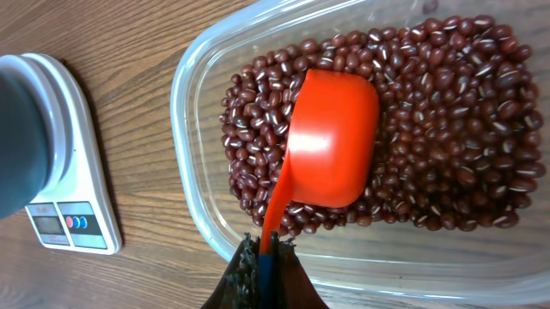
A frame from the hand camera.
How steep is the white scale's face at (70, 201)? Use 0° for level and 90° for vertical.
5 degrees
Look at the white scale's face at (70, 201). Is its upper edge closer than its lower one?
yes
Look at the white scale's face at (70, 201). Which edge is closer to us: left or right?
right
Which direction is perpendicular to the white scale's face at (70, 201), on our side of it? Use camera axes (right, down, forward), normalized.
(-0.43, 0.24, -0.87)
